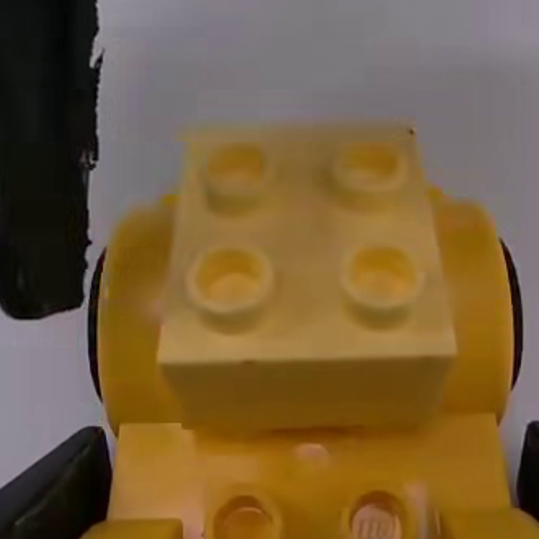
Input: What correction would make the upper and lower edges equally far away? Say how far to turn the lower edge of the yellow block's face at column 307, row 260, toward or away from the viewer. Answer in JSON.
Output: {"turn": "away", "degrees": 29}
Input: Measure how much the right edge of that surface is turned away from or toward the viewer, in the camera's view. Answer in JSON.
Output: {"direction": "none", "degrees": 0}
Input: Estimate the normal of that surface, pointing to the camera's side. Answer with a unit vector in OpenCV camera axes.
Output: [-0.06, -0.47, -0.88]
